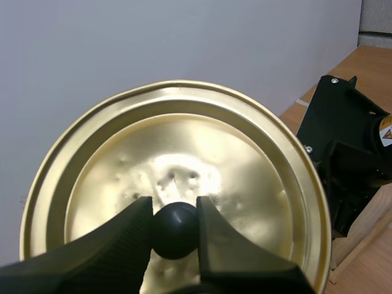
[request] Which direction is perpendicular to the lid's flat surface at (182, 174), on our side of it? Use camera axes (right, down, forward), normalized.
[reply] (-0.02, -0.23, -0.97)
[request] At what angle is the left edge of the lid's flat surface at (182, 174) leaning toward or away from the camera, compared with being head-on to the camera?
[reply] away by 4 degrees
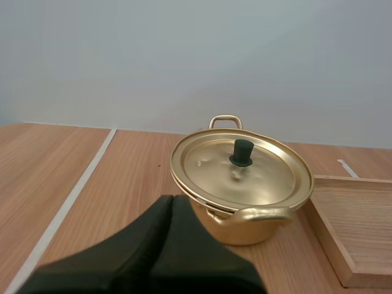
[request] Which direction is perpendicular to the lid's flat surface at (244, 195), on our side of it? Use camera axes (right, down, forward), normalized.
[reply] (0.07, -0.87, -0.49)
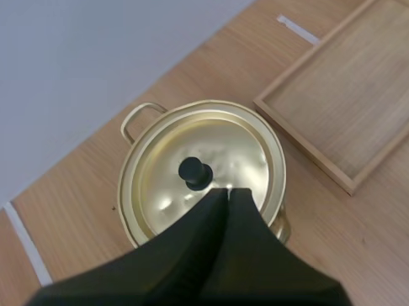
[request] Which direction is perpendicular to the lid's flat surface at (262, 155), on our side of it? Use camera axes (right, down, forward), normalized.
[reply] (-0.34, -0.38, -0.86)
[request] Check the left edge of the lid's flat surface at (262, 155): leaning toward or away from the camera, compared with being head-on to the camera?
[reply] away
